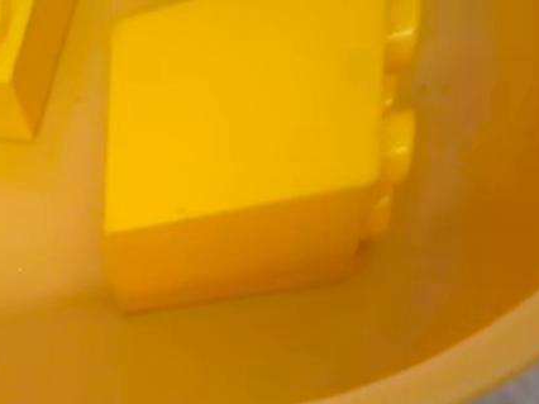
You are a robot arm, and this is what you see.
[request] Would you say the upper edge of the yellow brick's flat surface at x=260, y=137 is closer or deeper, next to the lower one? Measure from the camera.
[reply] deeper
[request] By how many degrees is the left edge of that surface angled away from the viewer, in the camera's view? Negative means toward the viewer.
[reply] 2
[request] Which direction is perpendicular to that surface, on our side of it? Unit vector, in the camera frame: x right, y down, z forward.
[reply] [-0.01, -0.42, -0.91]
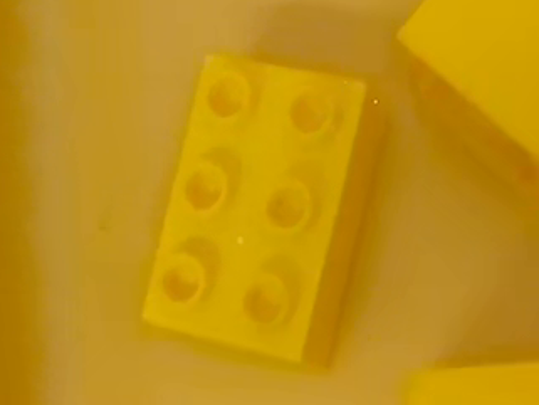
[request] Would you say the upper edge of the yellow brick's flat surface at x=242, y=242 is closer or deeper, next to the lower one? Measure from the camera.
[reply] deeper
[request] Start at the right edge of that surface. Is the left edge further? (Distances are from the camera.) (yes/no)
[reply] yes
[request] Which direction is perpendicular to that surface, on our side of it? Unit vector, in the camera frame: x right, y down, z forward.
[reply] [-0.29, -0.23, -0.93]
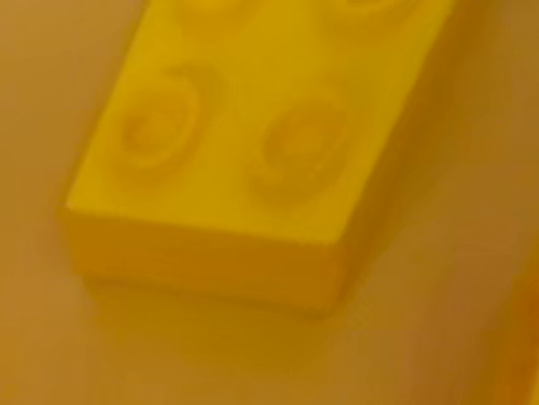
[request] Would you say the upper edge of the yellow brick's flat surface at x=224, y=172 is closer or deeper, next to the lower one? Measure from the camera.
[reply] deeper
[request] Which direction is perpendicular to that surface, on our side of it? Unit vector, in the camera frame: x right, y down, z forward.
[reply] [-0.05, -0.43, -0.90]
